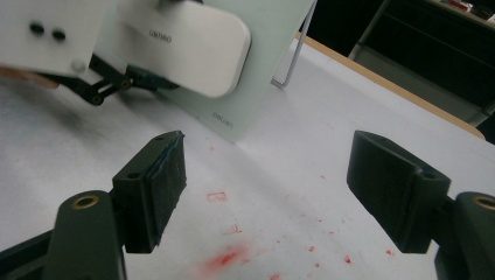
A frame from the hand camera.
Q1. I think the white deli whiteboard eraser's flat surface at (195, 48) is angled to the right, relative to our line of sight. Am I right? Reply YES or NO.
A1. NO

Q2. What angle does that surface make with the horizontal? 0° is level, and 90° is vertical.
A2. 64°

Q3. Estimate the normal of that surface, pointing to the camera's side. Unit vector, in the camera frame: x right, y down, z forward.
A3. x=-0.31, y=0.17, z=-0.94

